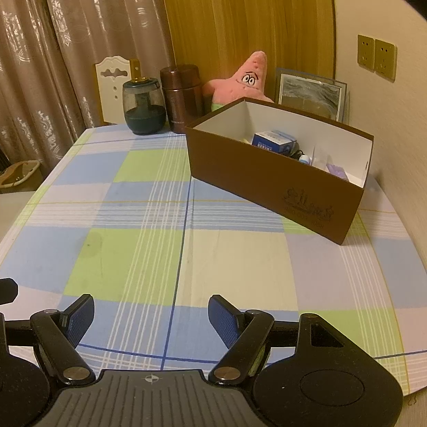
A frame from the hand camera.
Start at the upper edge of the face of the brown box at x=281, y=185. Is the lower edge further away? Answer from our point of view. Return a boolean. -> True
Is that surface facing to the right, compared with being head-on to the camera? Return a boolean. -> False
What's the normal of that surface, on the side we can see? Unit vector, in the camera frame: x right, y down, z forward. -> (-0.59, 0.57, -0.58)
